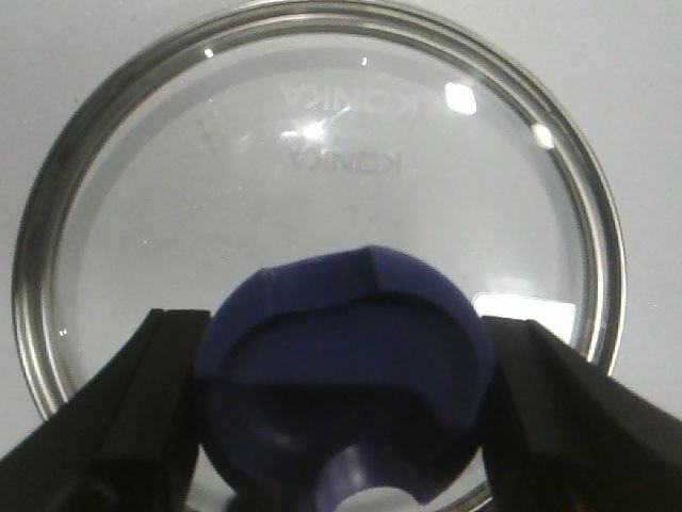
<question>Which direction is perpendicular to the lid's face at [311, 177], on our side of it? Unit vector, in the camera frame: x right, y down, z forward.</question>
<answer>[0.03, 0.20, -0.98]</answer>
